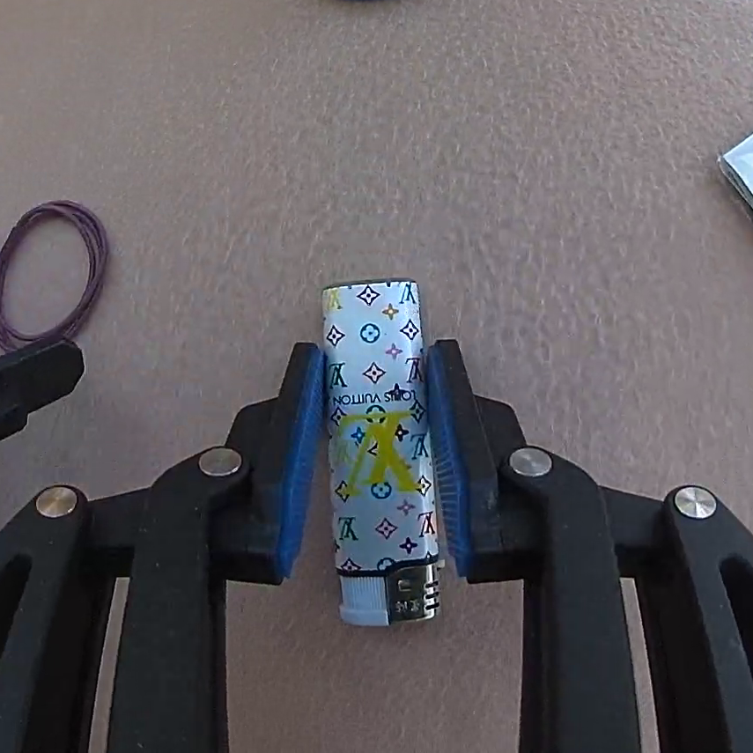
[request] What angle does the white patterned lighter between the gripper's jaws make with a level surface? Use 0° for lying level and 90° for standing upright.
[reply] 2 degrees
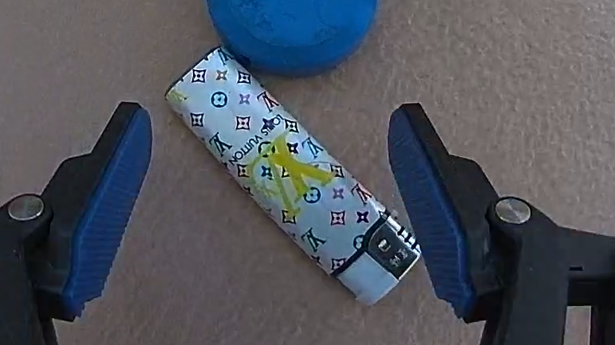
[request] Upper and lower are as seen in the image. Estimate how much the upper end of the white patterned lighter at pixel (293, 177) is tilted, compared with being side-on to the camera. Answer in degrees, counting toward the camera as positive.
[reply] 0
